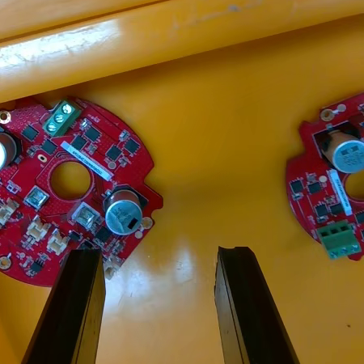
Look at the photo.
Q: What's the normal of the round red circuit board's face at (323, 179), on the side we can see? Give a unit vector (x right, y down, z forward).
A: [-0.05, 0.48, -0.87]
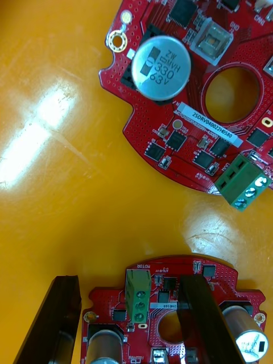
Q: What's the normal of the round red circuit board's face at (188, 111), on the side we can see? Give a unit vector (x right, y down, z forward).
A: [-0.01, 0.46, -0.89]
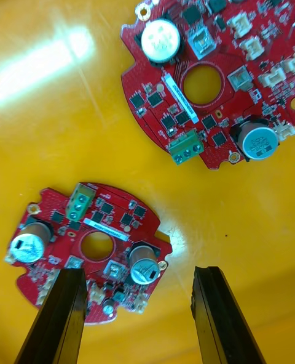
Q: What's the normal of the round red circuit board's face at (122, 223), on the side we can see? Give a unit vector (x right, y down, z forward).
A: [0.14, 0.29, -0.95]
